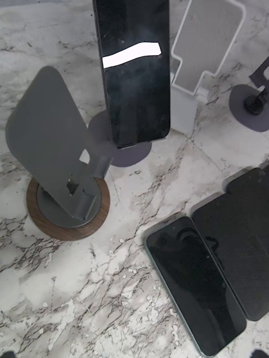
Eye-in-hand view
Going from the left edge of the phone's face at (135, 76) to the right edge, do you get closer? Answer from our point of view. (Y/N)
N
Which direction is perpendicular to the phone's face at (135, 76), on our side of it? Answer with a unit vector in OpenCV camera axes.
(0.35, 0.31, -0.88)
